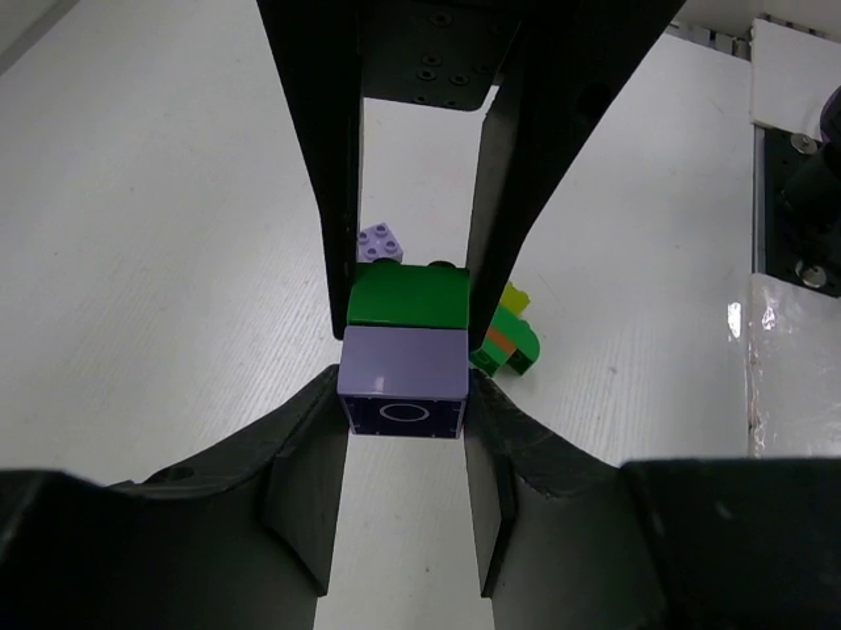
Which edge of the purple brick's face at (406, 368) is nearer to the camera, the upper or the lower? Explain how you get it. Normal (right, down, forward): (-0.01, -0.50, -0.87)
Result: the lower edge
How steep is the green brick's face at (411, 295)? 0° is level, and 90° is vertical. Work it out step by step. Normal (right, down, forward): (0.01, -0.53, -0.85)
Up: (0.12, -0.43, -0.89)
Result: 9 degrees
